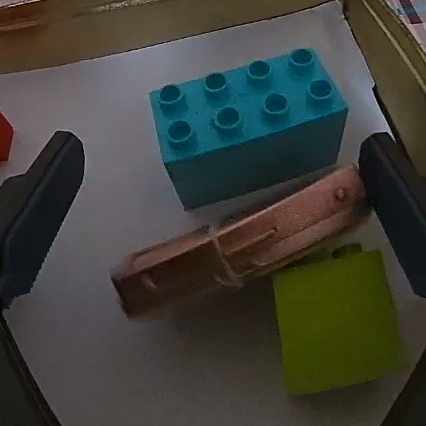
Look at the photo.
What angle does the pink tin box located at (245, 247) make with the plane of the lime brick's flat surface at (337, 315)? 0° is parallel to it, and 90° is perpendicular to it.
1°
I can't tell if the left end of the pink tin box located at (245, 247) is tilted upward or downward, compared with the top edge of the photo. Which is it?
downward
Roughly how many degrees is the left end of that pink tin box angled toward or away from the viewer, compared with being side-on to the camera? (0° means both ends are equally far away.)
toward the viewer by 3°
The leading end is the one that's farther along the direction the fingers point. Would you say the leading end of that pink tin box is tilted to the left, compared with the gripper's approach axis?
no
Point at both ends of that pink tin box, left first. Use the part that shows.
(115, 291) and (369, 187)
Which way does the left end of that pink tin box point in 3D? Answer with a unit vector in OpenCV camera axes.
[-0.93, 0.38, 0.00]
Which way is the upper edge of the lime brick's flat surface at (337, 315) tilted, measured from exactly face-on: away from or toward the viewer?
away from the viewer
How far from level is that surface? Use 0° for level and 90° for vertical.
3°
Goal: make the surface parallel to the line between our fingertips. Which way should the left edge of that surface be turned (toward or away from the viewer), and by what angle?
turn it toward the viewer by 7°
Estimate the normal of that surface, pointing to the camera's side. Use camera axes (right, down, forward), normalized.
[-0.13, -0.40, -0.91]
